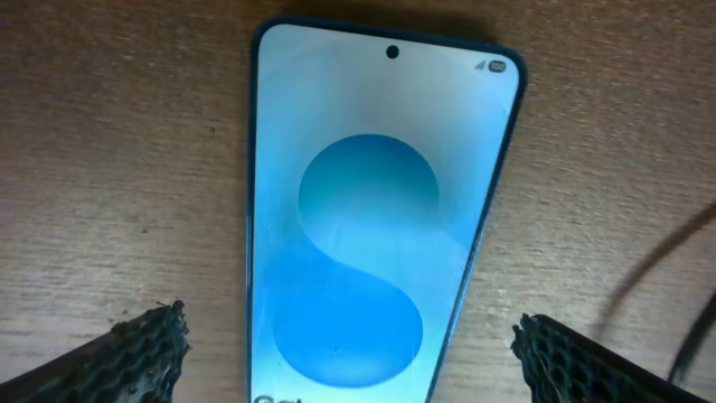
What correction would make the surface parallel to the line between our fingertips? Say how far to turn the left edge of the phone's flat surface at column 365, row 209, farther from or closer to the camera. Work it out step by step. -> Normal (right, down, forward): [0.00, 0.39, -0.92]
Line between the fingertips: [1.00, 0.01, 0.00]
Result: 0 degrees
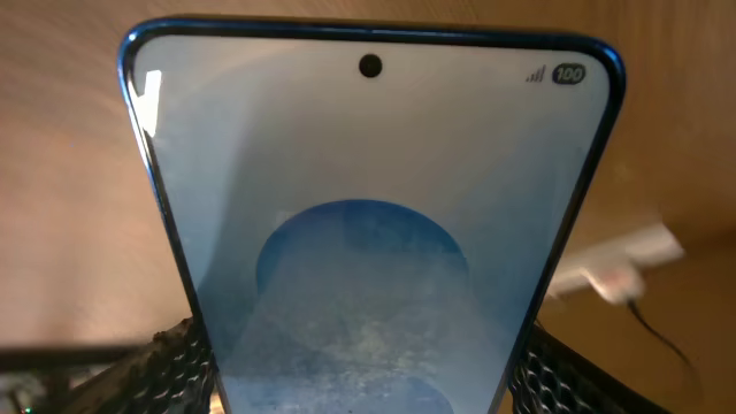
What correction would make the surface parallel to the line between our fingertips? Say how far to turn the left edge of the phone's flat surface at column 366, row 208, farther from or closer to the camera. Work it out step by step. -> Normal (right, down, forward): [-0.03, 0.49, -0.87]
Line between the fingertips: [1.00, 0.01, 0.00]
Result: turn it closer to the camera by 1 degree
